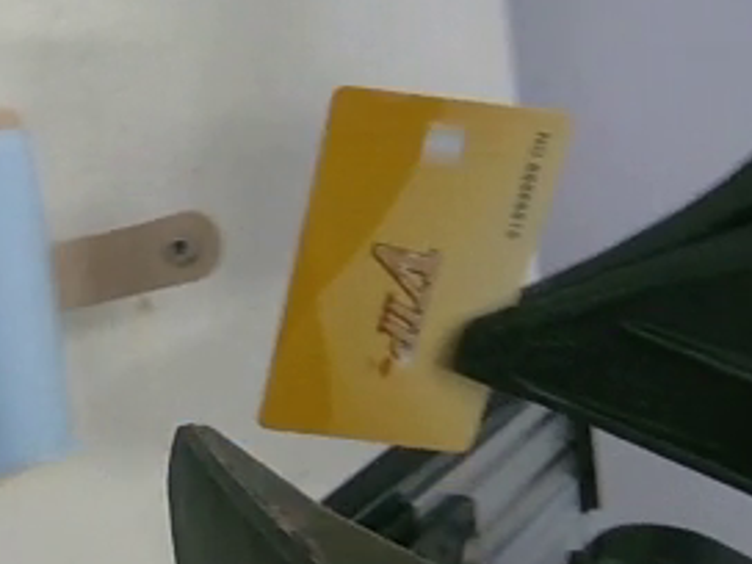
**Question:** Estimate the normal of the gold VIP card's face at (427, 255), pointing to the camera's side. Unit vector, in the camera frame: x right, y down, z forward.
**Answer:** x=0.35, y=0.31, z=-0.88

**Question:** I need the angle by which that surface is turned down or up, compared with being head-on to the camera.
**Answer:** Down by 19 degrees.

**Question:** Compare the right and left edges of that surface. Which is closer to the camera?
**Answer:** The left edge.

